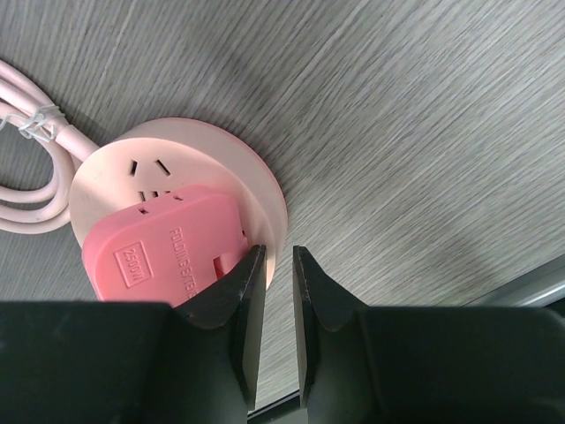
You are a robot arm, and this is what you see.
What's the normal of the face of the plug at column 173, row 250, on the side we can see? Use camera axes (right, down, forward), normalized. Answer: x=0.60, y=0.21, z=-0.77
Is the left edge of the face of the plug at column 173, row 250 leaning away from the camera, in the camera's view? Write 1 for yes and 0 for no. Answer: 0
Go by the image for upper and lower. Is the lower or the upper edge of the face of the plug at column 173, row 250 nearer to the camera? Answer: upper
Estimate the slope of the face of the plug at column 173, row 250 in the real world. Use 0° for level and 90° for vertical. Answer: 48 degrees
